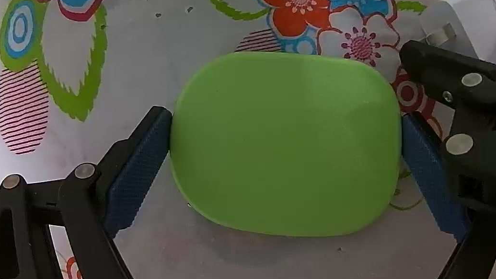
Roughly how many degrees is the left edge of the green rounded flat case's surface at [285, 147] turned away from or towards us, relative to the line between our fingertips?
0 degrees

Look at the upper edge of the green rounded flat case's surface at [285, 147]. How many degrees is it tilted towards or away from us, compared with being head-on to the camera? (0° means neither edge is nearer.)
4 degrees towards us

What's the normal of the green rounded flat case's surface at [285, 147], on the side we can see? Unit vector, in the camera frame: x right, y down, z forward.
x=-0.11, y=0.04, z=-0.99

